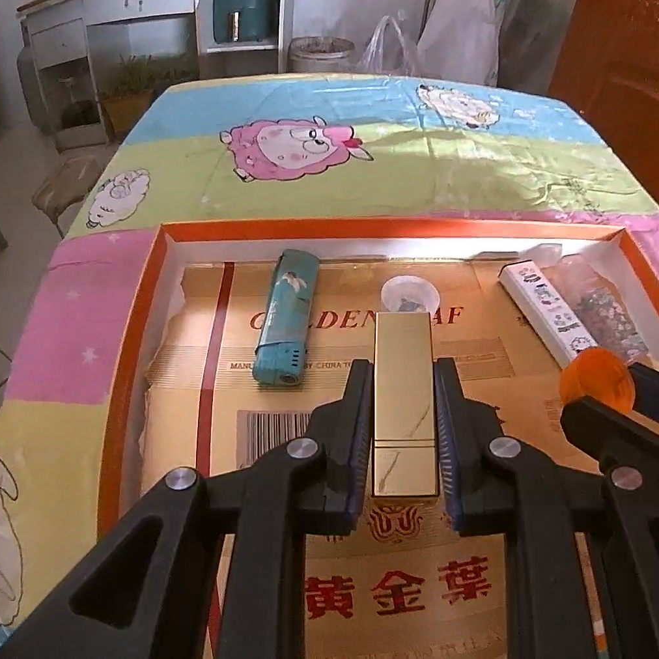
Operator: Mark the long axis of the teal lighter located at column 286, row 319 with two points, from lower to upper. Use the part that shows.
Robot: column 275, row 389 and column 300, row 250
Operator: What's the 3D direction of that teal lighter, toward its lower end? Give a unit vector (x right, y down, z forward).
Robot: (-0.07, 0.79, -0.61)
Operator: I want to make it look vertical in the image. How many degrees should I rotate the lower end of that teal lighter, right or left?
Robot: turn it right by 10 degrees
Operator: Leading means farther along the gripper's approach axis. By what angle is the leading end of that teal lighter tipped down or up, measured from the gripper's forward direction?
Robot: up by 28 degrees
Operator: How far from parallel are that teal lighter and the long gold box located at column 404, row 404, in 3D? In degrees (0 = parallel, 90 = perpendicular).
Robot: 6 degrees
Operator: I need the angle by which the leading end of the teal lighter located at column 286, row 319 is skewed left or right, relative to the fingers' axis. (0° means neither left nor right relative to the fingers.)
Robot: left by 3 degrees
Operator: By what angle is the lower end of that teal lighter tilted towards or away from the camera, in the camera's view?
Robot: towards the camera by 40 degrees
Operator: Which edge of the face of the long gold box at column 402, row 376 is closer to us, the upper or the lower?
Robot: the lower edge
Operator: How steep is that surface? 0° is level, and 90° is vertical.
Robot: 6 degrees
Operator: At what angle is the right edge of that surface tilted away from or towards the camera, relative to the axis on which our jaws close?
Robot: away from the camera by 1 degree
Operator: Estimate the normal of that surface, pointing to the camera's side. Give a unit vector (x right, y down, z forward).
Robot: (-0.11, -0.57, -0.81)
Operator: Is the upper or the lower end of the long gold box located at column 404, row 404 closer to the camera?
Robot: the lower end
